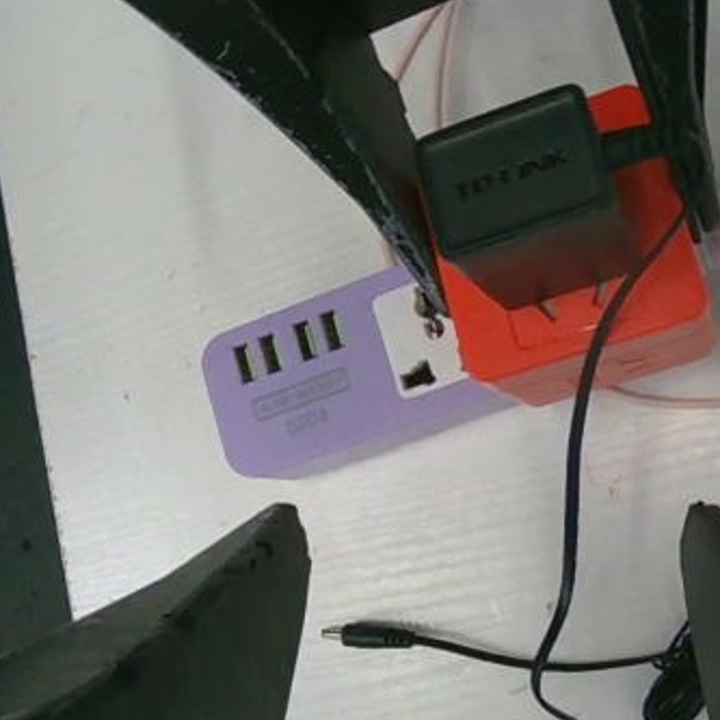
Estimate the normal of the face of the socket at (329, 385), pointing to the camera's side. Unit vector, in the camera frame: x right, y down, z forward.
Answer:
x=-0.40, y=-0.16, z=-0.90
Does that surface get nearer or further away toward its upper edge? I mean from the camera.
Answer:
further away
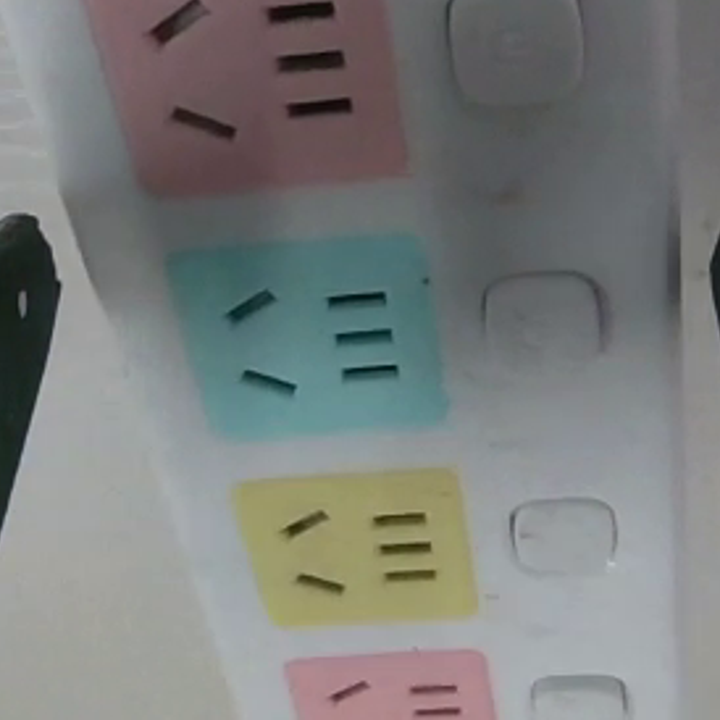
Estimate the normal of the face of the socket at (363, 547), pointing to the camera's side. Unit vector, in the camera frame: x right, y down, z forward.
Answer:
x=-0.07, y=0.67, z=-0.74
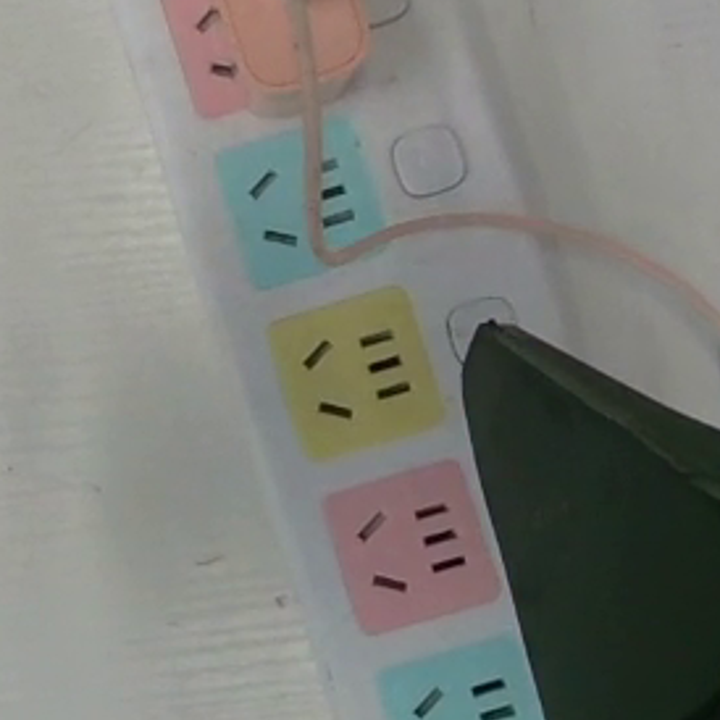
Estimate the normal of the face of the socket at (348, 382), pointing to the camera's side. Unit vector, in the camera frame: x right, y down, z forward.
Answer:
x=0.10, y=0.08, z=-0.99
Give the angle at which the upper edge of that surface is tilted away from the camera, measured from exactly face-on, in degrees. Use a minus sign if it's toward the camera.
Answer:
-6
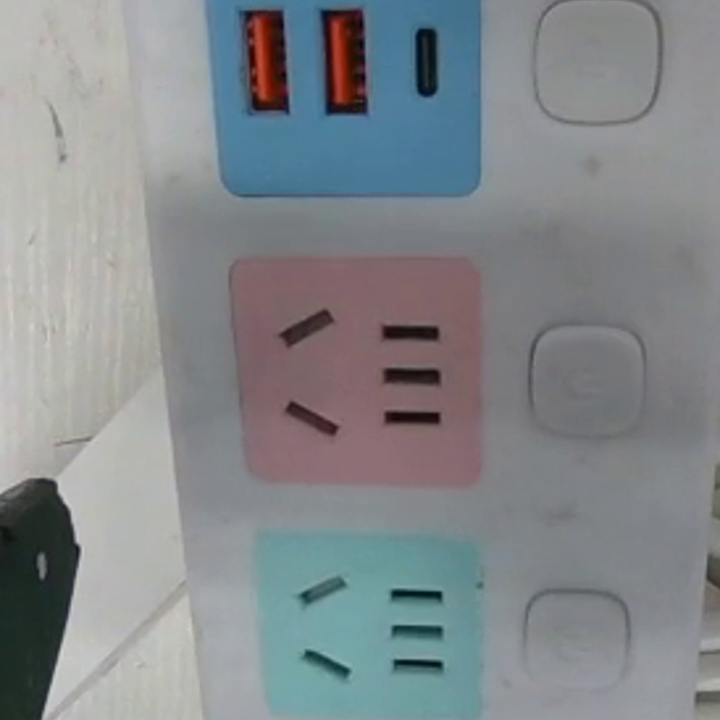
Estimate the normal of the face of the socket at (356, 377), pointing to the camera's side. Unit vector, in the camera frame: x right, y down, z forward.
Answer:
x=-0.17, y=0.38, z=-0.91
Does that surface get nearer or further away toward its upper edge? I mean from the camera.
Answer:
nearer
